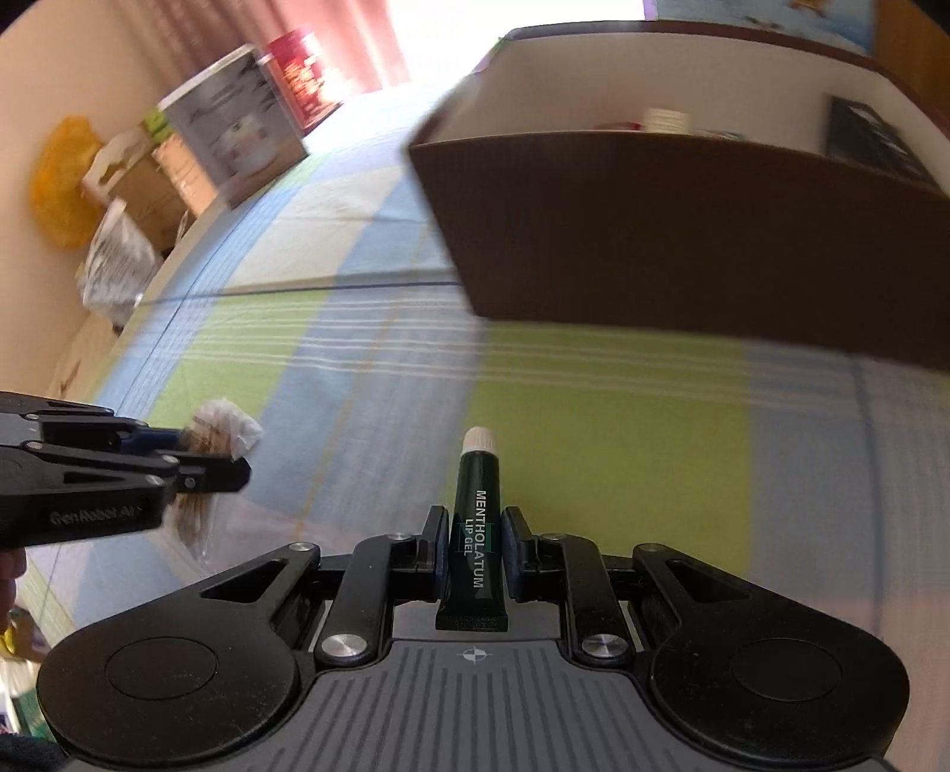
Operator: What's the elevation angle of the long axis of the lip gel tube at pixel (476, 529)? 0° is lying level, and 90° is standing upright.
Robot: 26 degrees.
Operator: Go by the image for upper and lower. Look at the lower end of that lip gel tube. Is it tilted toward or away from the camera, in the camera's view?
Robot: Toward.
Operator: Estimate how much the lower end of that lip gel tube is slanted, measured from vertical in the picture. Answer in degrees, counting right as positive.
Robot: -3
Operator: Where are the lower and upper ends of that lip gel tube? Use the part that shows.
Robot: (471, 631) and (481, 427)
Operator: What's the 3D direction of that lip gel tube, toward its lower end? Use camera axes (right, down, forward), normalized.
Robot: (-0.04, 0.52, -0.85)
